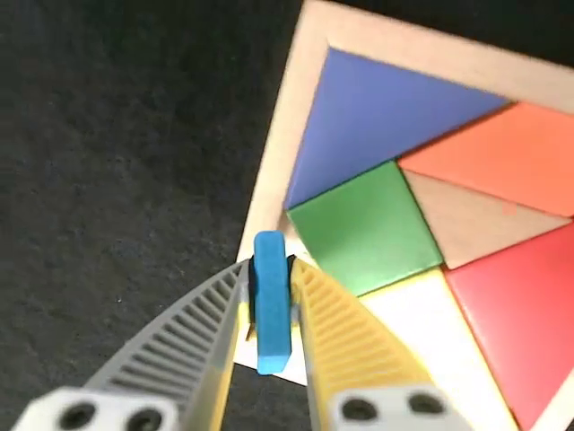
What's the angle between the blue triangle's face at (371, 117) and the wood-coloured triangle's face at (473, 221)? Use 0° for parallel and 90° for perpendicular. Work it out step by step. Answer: Normal (right, down, forward): x=-0.11, y=0.38, z=-0.92
Other normal: x=-0.13, y=0.31, z=-0.94
Result: 5°
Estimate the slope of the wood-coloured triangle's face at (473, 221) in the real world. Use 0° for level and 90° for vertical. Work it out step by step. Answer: Normal (right, down, forward): x=-0.13, y=0.31, z=-0.94
Up: x=-0.13, y=0.33, z=-0.94
Result: 1°
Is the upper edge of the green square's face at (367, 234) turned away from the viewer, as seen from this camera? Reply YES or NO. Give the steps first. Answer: Normal (right, down, forward): x=-0.13, y=0.31, z=-0.94
Result: NO
